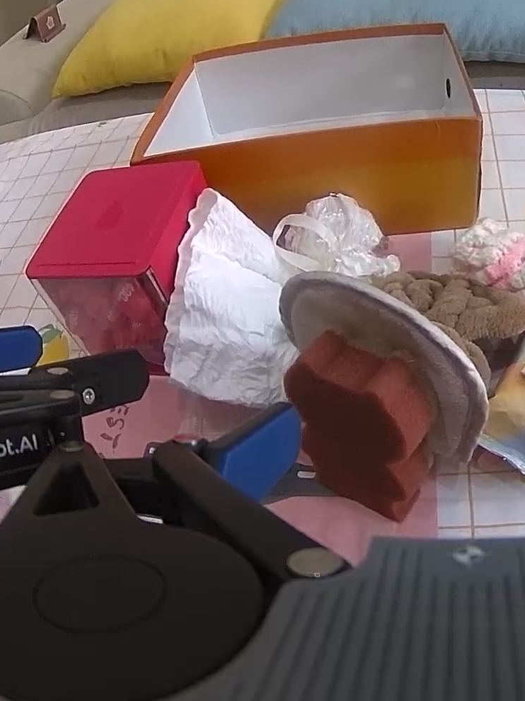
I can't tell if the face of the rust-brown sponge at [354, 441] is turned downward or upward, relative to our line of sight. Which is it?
Down.
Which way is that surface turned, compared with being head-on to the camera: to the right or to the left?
Left.
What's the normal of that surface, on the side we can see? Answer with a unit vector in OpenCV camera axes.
(-0.62, 0.61, -0.49)
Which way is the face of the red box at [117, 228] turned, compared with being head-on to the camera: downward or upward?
Up.
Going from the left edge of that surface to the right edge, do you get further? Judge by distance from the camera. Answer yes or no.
No.
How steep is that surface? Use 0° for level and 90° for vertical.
1 degree.
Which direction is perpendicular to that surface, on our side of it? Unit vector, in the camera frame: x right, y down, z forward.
(-0.27, -0.55, -0.79)
